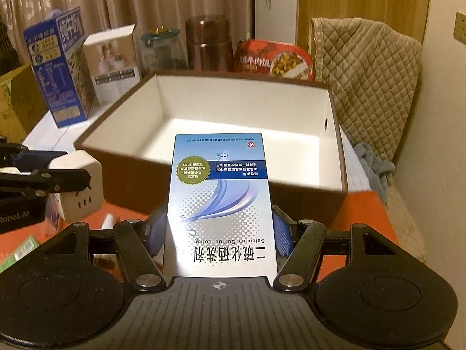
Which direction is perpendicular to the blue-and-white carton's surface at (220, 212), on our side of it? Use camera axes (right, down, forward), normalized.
(0.00, -0.49, -0.87)

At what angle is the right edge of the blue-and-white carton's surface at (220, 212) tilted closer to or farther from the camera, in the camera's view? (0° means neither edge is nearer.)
closer by 2 degrees

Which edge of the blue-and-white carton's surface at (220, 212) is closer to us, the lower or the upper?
lower

